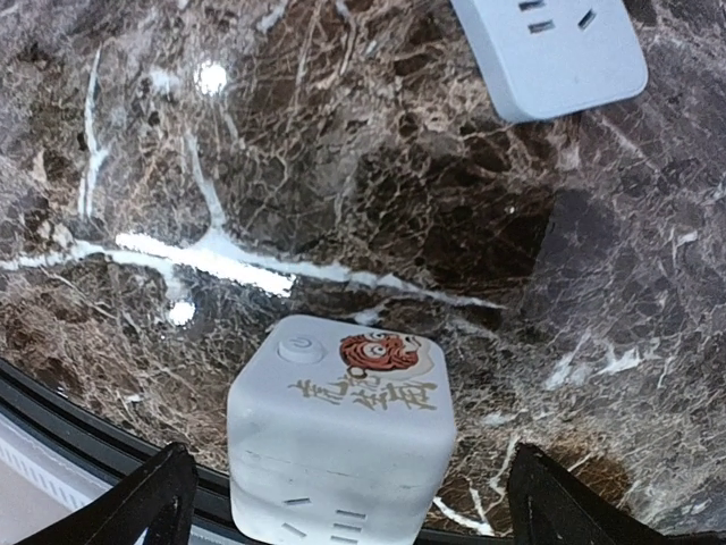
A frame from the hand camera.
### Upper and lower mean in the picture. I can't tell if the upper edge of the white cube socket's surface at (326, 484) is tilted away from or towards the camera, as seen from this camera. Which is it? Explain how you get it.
Normal (right, down, forward): [-0.10, 0.22, -0.97]
Result: towards

